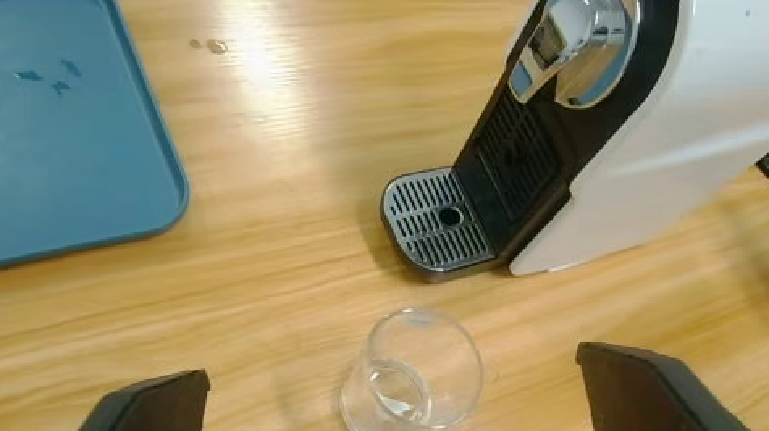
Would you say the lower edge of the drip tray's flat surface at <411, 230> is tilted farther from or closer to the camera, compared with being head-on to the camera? closer
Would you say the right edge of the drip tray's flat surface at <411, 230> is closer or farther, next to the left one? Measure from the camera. farther
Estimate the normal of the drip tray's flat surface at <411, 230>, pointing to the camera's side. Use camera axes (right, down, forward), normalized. [0.28, -0.55, -0.78]
